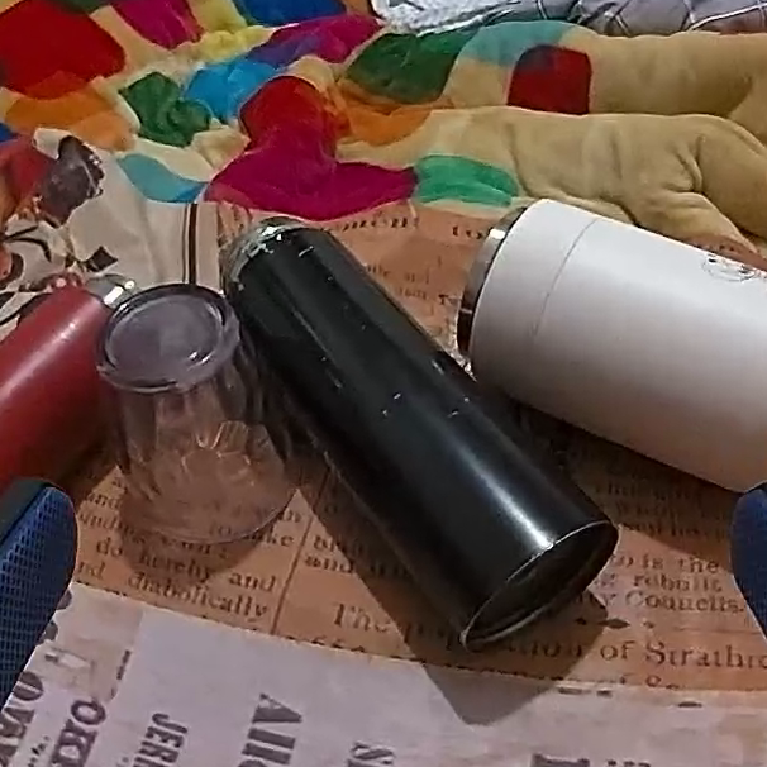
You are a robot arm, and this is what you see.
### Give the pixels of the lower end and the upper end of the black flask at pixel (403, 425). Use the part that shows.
(556, 613) and (254, 231)

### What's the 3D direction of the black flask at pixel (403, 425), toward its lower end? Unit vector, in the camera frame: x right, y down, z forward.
(0.50, 0.63, -0.59)

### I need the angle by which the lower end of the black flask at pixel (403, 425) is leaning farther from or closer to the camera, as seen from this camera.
37 degrees closer

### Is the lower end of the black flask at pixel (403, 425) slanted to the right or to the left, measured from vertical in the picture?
right

